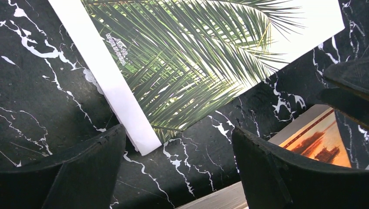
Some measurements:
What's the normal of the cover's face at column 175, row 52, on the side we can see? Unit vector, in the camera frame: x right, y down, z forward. [0.33, 0.07, -0.94]
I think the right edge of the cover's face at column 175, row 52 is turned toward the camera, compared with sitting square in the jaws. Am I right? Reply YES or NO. NO
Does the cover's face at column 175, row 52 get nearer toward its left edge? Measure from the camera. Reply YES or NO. YES
